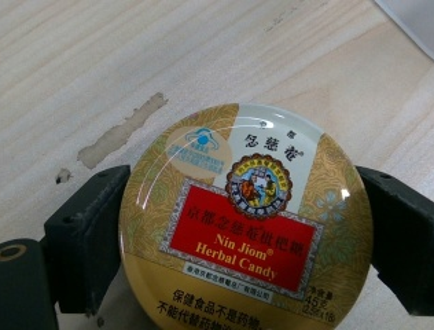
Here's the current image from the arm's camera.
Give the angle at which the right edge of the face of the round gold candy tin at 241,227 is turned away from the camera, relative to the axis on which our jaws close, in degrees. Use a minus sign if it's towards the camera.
0
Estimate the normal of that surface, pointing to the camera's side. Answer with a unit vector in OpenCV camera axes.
(0.02, -0.15, -0.99)
